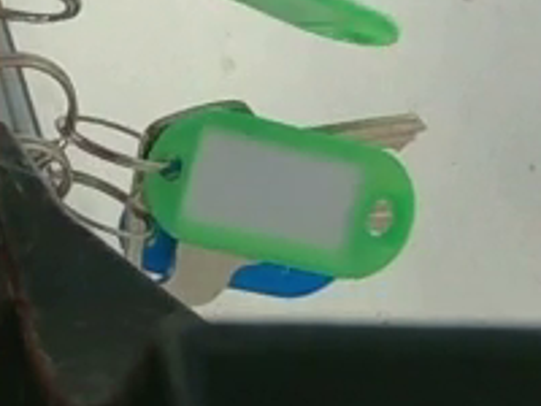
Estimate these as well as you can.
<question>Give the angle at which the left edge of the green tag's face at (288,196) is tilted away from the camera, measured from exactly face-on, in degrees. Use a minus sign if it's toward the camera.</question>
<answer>-21</answer>
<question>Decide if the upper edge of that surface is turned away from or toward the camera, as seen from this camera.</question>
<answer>toward the camera</answer>
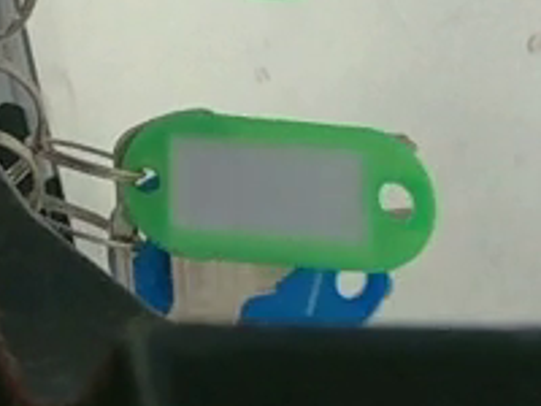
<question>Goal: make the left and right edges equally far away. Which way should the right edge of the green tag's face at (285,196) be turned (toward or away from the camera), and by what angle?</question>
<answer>turn it 14° toward the camera</answer>
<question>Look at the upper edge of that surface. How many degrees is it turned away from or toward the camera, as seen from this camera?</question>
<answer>4° toward the camera</answer>
